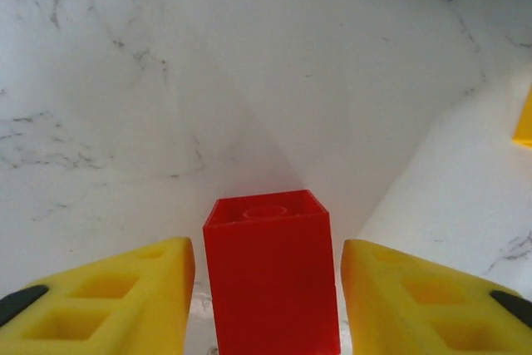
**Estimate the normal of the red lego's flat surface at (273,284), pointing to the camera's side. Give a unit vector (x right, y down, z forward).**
x=0.02, y=0.14, z=-0.99

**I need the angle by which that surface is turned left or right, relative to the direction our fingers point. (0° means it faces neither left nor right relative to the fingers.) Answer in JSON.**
{"direction": "right", "degrees": 2}

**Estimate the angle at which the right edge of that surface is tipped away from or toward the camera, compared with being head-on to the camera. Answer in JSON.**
{"direction": "away", "degrees": 3}

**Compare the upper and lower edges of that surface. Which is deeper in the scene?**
lower

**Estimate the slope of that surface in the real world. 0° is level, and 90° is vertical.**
1 degree

